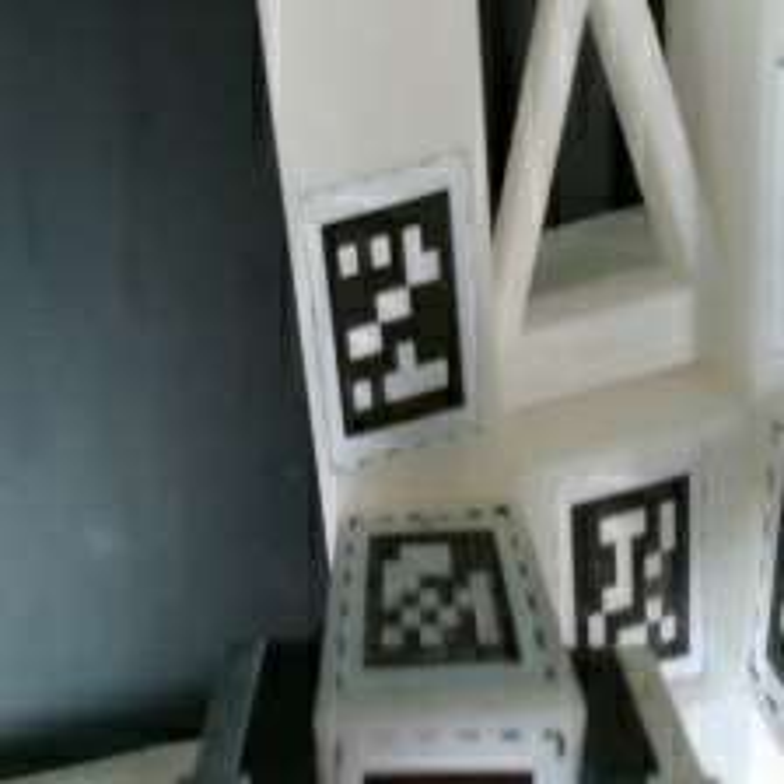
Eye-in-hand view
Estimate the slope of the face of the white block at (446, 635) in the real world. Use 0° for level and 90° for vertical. 87 deg.
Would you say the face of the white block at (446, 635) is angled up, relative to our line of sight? Yes.
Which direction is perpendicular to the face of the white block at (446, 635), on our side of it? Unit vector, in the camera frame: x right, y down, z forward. x=-0.04, y=-0.93, z=-0.38
